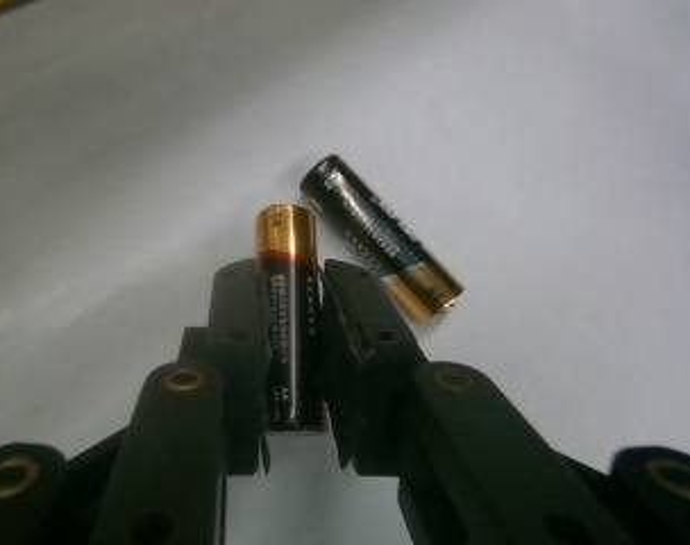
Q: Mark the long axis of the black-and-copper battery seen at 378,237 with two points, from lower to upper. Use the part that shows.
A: 445,312 and 314,166
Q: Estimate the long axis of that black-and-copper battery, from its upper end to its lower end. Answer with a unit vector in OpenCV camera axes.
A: (0.64, 0.76, -0.09)
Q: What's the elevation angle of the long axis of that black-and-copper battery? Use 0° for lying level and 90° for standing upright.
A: 1°
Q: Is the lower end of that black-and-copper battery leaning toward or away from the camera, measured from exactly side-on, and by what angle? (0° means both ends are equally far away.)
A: toward by 6°
